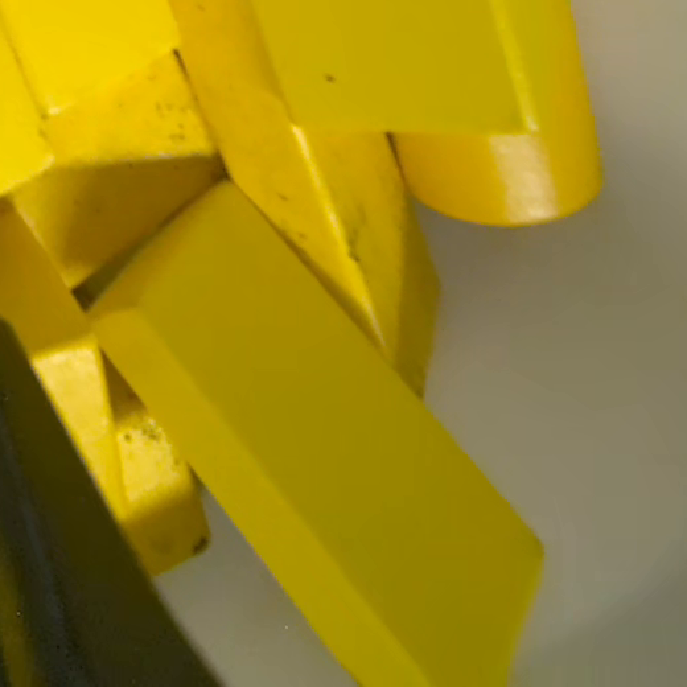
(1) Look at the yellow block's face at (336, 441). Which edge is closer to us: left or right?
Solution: Left.
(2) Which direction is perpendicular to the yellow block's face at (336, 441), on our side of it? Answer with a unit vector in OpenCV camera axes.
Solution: [0.60, -0.18, -0.78]
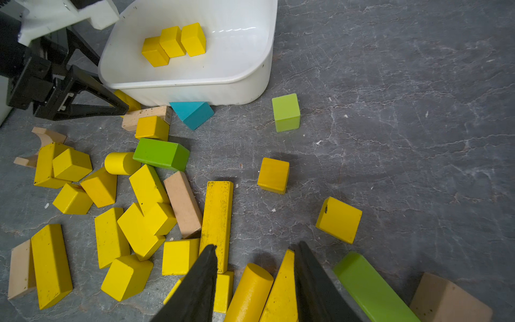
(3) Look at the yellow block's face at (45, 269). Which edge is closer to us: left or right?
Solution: Right.
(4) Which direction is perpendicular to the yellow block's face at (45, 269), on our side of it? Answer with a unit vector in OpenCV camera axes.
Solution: [-0.16, -0.31, -0.94]
